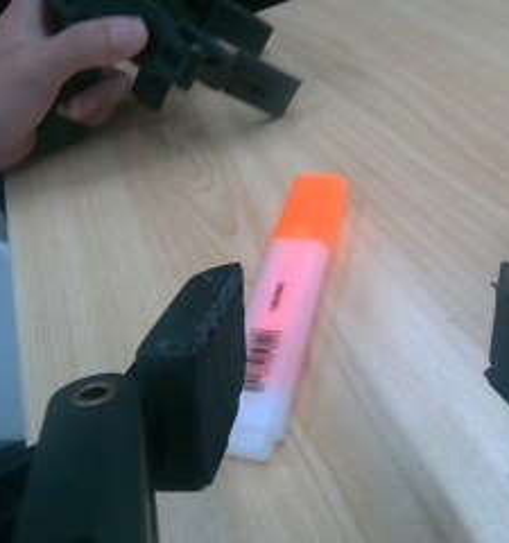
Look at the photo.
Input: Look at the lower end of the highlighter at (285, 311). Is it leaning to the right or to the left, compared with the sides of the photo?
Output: to the left
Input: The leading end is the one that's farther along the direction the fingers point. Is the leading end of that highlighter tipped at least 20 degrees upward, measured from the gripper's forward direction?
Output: yes
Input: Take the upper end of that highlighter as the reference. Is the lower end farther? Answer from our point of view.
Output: no
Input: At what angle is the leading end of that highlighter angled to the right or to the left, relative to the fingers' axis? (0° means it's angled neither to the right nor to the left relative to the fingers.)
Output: 11 degrees to the right
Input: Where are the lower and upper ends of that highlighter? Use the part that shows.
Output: (250, 459) and (318, 170)
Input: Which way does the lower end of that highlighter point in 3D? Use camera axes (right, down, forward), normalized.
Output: (-0.23, 0.80, -0.56)
